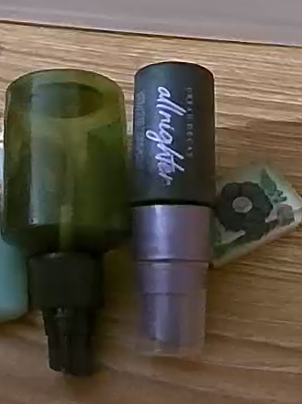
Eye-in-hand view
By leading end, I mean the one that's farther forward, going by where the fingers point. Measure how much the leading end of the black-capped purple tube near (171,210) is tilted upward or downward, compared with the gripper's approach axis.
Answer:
49 degrees up
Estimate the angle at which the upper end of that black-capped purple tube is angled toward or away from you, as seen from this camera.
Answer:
3 degrees away
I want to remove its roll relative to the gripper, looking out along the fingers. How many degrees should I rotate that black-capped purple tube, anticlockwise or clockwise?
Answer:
turn it 1 degree anticlockwise
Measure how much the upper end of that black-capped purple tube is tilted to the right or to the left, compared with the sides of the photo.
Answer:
1 degree right
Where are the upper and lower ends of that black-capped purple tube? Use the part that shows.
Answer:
(172,62) and (169,356)
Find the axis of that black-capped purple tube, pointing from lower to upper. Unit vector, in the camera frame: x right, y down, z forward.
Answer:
[0.02, -1.00, 0.07]
